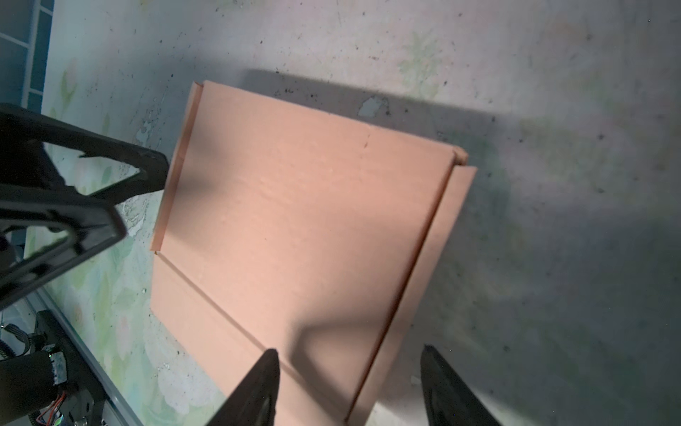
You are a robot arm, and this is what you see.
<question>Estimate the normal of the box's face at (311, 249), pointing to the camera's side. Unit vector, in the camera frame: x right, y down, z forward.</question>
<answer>[-0.46, -0.08, -0.89]</answer>
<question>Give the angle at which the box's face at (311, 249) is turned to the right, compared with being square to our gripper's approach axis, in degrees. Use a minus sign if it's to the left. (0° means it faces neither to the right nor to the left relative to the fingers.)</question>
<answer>-30</answer>
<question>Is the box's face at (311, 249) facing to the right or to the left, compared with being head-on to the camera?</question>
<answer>to the left</answer>
